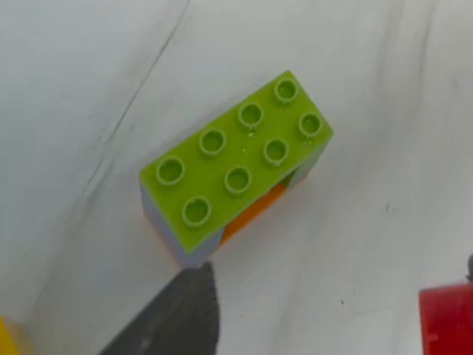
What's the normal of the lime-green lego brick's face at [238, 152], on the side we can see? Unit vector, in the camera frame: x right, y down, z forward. x=0.06, y=-0.27, z=-0.96
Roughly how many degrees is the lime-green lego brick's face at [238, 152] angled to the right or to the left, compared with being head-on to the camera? 4° to the right.
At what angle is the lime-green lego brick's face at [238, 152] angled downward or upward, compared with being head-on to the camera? 18° upward.
